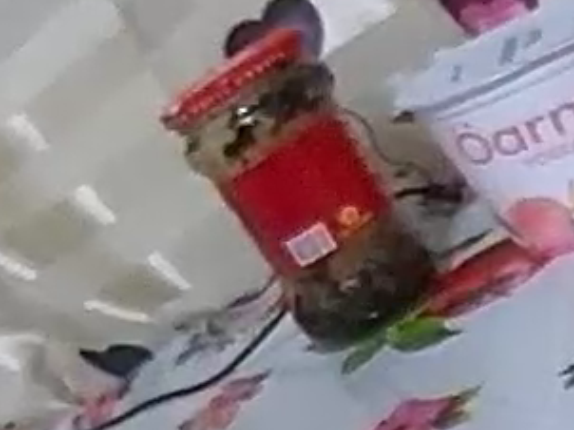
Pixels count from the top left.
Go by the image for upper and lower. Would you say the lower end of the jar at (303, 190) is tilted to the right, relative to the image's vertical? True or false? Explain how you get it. Ends: lower (386, 322); upper (223, 60)
Result: true
